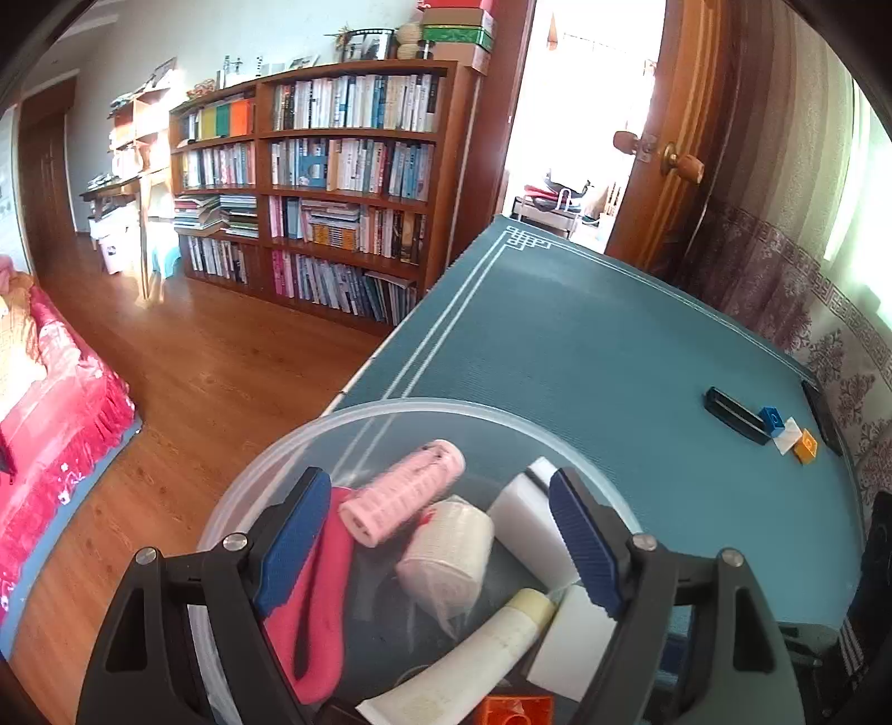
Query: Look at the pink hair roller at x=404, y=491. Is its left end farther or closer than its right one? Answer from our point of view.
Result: Closer.
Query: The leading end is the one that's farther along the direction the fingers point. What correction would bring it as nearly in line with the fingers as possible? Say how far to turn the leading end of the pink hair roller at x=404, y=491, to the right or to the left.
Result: Turn it 40° left.
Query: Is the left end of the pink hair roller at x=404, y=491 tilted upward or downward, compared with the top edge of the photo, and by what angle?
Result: 38° down.
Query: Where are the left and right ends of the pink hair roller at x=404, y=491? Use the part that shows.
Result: x=350, y=533 and x=457, y=448
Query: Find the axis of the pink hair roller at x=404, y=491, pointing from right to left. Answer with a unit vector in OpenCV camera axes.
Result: [-0.62, 0.33, -0.71]
